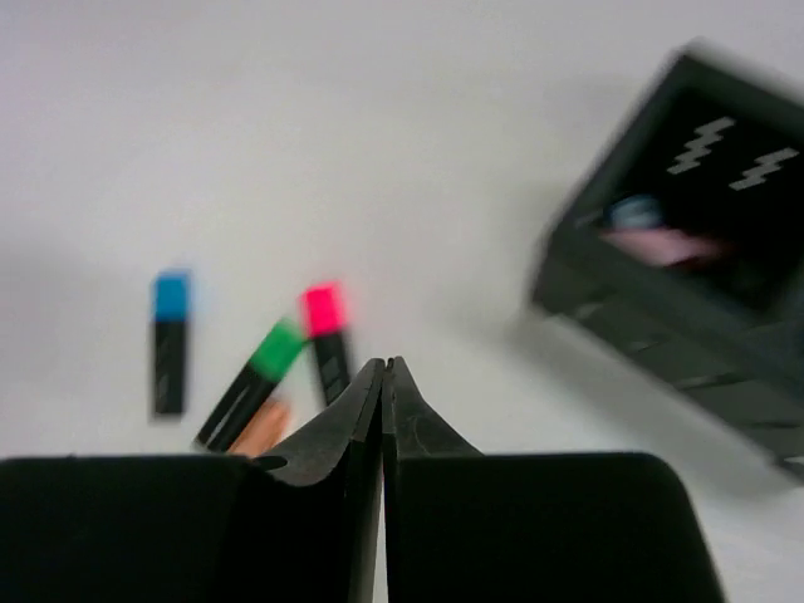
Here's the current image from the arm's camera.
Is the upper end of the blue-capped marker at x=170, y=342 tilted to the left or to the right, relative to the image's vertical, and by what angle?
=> right by 2°
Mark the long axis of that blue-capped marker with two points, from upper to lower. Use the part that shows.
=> x=173, y=271 and x=168, y=415
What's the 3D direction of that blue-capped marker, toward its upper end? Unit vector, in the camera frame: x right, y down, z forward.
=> x=-0.03, y=-0.99, z=0.15
